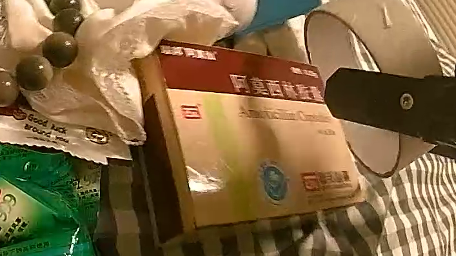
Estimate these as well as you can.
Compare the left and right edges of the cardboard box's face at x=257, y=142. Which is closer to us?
left
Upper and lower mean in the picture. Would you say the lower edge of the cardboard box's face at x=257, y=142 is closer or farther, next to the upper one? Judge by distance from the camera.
closer
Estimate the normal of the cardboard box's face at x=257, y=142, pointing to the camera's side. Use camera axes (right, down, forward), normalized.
[0.57, -0.44, -0.69]
